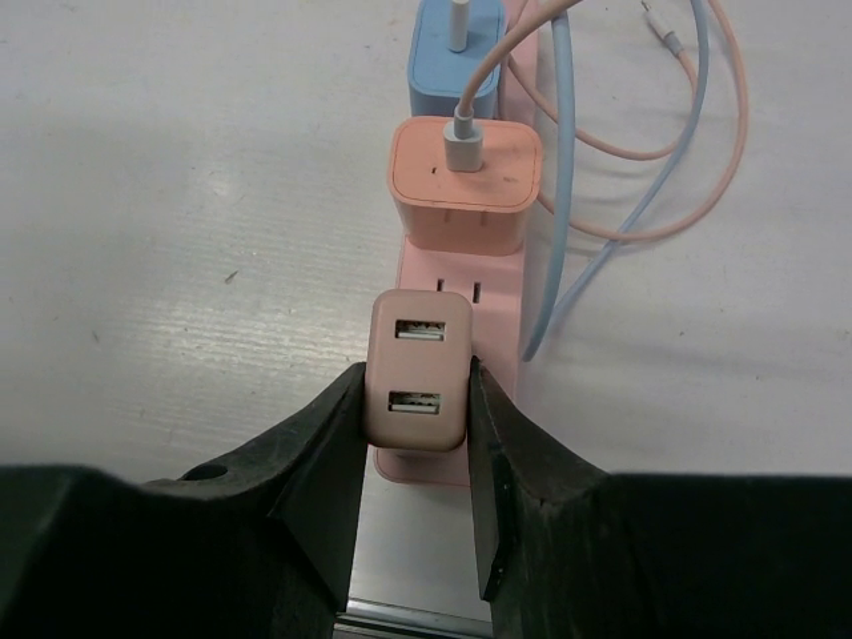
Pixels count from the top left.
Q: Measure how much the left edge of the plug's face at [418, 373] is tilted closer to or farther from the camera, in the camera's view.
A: 4° farther from the camera.
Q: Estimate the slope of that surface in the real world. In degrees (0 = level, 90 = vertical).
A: 6°.
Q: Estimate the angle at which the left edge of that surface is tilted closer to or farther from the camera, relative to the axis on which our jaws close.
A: 1° farther from the camera.
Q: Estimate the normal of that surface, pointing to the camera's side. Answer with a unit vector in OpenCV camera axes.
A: (-0.05, -0.18, -0.98)
